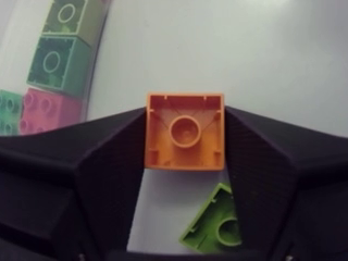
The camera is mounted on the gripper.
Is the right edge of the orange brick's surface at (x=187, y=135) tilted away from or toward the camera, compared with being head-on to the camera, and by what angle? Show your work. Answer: Normal (right, down, forward): [-0.10, -0.16, -0.98]
Result: 3 deg toward
